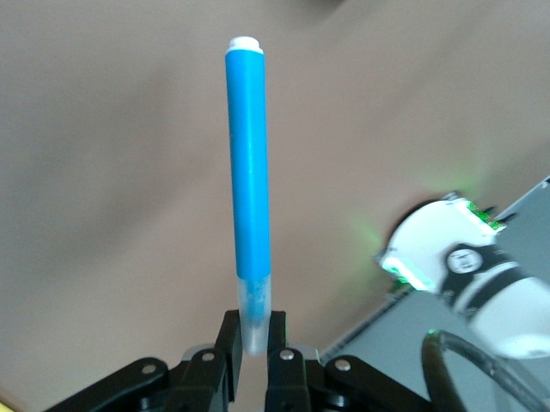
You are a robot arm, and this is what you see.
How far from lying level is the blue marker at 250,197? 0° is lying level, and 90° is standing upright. 21°.
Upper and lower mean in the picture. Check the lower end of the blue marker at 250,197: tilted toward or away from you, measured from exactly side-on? Away.
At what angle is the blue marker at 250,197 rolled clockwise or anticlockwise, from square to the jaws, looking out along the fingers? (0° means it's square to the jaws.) 0°.
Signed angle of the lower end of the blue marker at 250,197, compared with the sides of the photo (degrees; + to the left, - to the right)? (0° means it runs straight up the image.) -2
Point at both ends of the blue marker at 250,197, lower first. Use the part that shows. 256,354 and 245,37
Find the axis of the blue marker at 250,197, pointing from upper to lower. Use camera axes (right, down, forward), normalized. [0.01, 0.96, 0.27]
